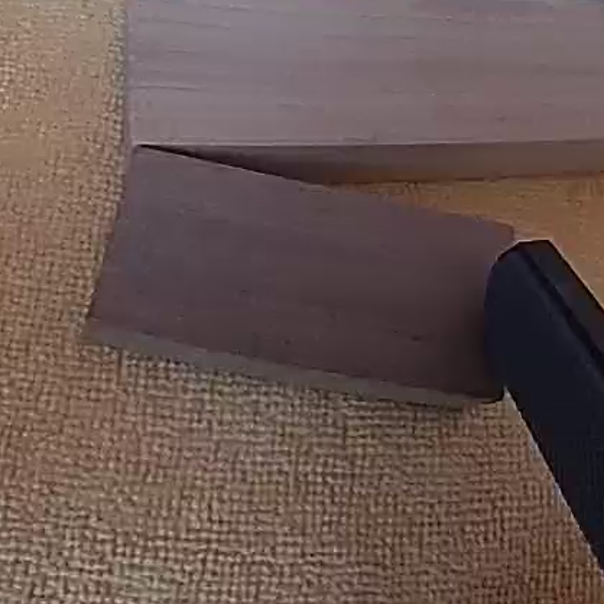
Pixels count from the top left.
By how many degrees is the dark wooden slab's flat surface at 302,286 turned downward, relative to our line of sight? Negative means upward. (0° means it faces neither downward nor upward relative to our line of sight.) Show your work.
Normal (right, down, forward): x=0.25, y=-0.26, z=-0.93
Result: -17

